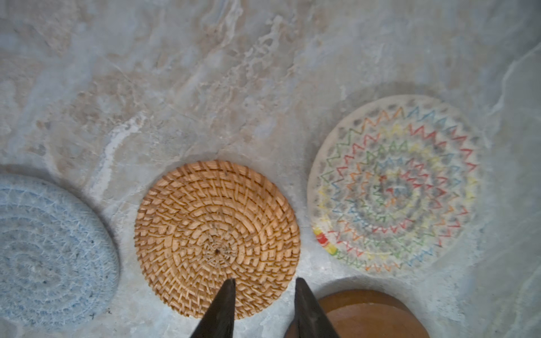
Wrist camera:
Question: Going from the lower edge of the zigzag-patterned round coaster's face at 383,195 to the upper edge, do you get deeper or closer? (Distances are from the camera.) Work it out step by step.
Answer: Normal (right, down, forward): [0.06, 0.13, -0.99]
Result: Closer.

